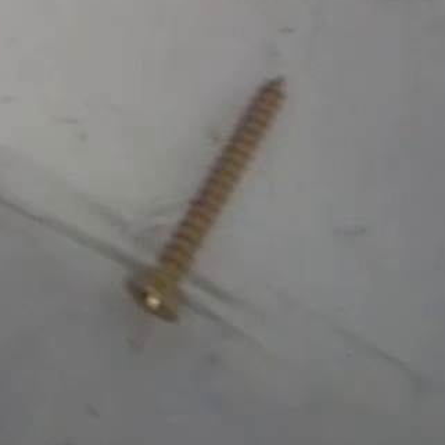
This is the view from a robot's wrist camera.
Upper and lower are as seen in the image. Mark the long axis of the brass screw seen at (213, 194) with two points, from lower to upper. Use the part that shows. (145, 310) and (280, 79)
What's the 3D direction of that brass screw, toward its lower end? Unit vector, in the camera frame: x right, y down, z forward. [-0.49, 0.77, -0.40]
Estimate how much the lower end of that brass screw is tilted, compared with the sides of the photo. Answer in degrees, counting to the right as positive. -30
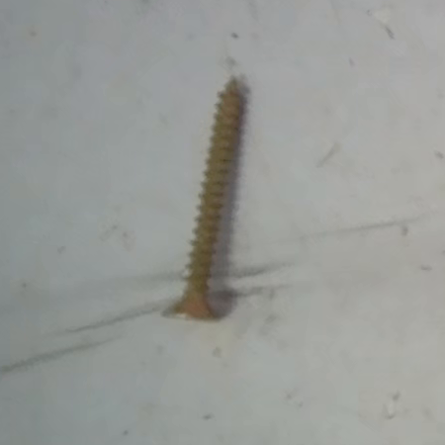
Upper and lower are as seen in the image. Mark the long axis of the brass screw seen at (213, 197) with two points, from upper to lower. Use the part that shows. (236, 77) and (190, 319)
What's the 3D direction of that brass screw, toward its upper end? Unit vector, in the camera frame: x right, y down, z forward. [0.18, -0.97, 0.17]
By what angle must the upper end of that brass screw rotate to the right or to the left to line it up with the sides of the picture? turn it left by 11 degrees
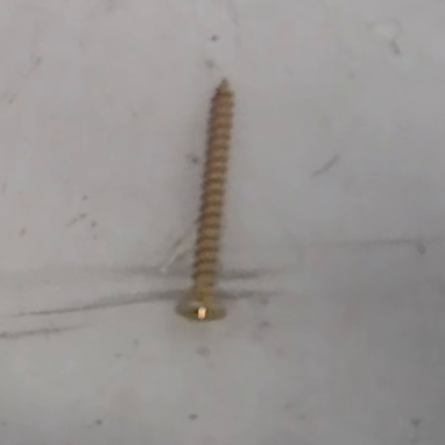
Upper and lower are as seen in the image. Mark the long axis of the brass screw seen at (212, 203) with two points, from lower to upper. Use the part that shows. (200, 321) and (224, 78)
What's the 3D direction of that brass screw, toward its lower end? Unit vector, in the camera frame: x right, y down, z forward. [-0.06, 0.91, -0.41]
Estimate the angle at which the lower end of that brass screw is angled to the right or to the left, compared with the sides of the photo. left by 6 degrees
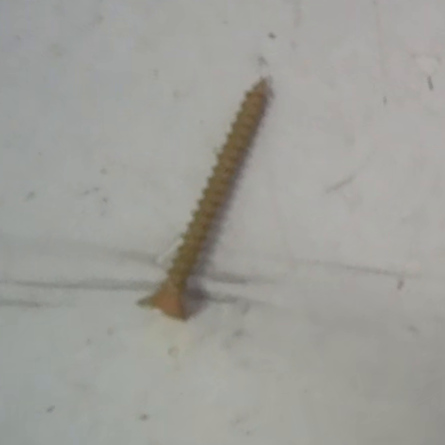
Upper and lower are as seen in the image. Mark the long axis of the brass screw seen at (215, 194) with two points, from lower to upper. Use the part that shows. (161, 313) and (266, 79)
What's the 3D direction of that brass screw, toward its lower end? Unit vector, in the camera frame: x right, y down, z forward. [-0.39, 0.91, -0.13]
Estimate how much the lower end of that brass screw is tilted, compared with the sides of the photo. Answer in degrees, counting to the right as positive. -24
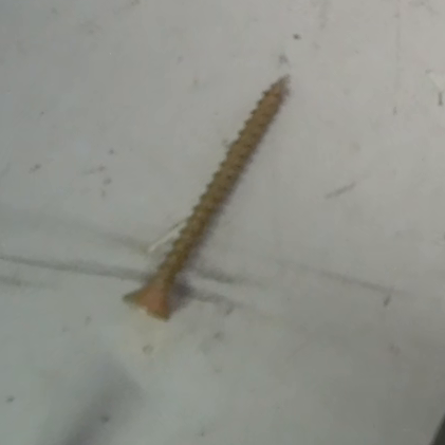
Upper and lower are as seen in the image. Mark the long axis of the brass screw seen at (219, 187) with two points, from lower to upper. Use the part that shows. (145, 312) and (285, 77)
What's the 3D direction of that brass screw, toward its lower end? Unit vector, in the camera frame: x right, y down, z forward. [-0.48, 0.87, -0.05]
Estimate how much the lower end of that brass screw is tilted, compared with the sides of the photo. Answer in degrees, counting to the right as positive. -31
